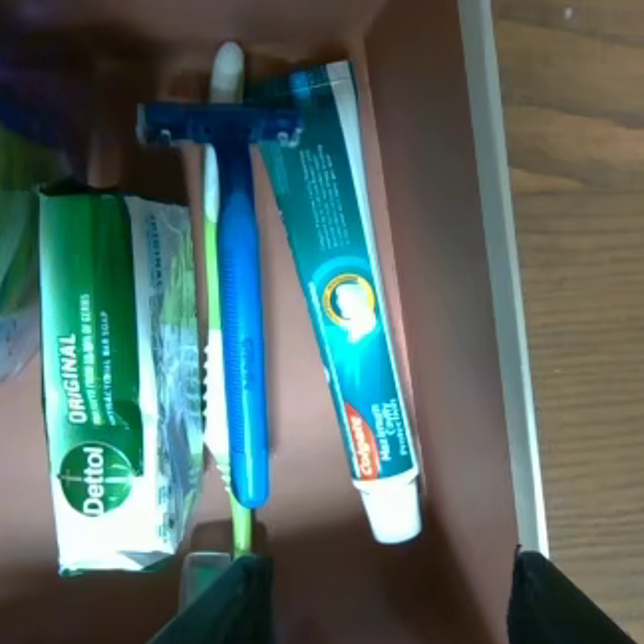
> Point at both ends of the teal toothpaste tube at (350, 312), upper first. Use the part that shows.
(298, 69) and (399, 542)
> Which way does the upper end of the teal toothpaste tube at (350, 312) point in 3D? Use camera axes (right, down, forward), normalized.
[-0.21, -0.98, 0.03]
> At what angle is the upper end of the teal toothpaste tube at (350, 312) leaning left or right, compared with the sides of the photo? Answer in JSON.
{"direction": "left", "degrees": 12}
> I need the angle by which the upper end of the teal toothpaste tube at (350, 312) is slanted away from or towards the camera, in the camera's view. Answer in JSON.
{"direction": "away", "degrees": 2}
